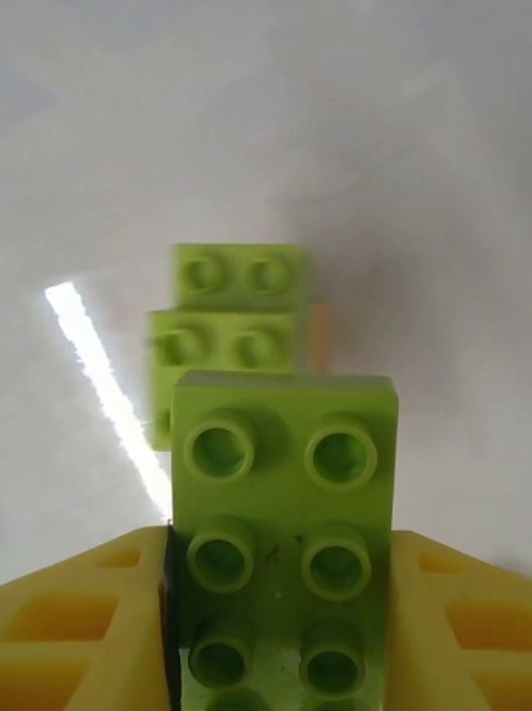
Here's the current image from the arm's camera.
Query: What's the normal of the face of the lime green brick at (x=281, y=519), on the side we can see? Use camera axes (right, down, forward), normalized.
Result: [-0.09, 0.15, -0.98]
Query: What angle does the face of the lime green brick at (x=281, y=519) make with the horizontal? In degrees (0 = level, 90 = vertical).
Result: 6°
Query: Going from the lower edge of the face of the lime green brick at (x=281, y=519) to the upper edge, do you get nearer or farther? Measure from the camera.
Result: Nearer
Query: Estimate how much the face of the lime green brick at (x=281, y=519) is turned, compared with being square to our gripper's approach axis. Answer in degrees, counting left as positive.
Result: 5
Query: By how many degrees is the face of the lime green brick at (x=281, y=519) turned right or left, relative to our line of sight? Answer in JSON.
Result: {"direction": "left", "degrees": 4}
